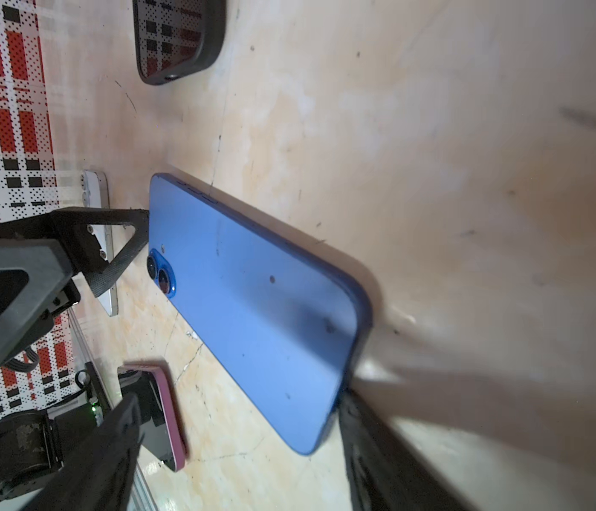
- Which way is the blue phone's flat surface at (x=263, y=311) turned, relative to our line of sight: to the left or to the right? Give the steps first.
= Normal (right, down, forward): x=-0.62, y=0.16, z=-0.76
Result: left
